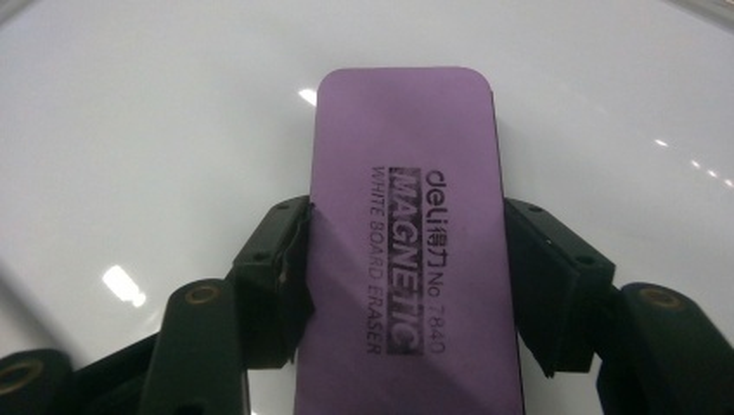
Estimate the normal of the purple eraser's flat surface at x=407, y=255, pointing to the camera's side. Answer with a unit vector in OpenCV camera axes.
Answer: (-0.05, -0.26, -0.97)
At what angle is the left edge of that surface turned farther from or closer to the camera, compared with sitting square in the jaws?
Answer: 3° farther from the camera
